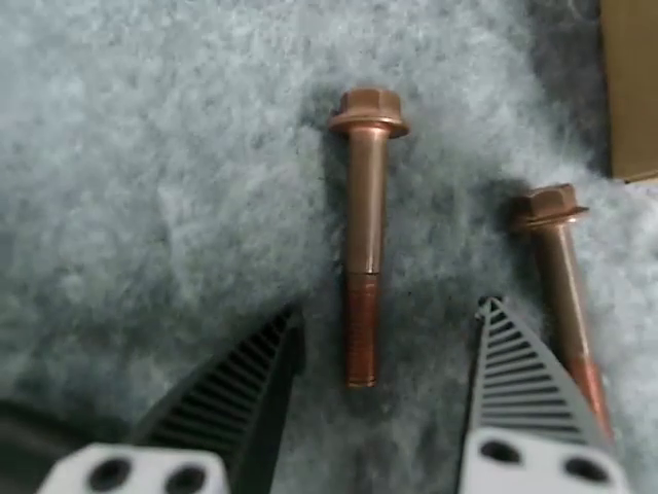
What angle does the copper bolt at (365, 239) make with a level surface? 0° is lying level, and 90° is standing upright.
4 deg
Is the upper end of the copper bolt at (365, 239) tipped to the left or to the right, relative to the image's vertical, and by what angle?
3 deg right
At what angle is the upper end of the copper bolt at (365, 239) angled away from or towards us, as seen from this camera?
4 deg away
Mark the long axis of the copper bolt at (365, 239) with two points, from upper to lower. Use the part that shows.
(372, 88) and (358, 387)
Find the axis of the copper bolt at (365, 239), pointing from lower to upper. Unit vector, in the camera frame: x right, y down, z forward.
x=0.05, y=-1.00, z=0.04
